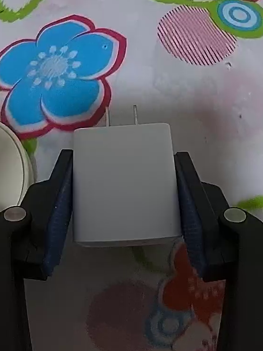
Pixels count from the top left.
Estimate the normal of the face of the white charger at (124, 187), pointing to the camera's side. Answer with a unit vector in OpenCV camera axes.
[-0.02, -0.30, -0.95]
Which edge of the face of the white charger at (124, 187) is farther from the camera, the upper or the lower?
the upper edge
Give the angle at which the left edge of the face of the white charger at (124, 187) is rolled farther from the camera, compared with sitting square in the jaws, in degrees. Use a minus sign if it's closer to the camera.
2
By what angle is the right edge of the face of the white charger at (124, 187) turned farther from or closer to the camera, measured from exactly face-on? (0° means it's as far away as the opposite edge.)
2° closer to the camera
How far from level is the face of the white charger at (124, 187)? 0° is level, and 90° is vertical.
1°
